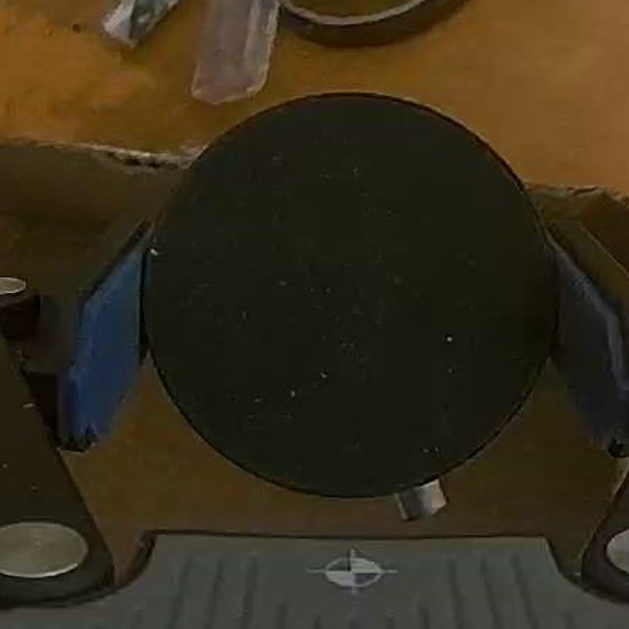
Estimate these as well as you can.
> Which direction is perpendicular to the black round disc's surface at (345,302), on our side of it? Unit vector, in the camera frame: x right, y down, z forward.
(-0.02, 0.01, -1.00)
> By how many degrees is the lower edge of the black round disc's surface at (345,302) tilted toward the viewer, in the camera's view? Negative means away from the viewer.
0
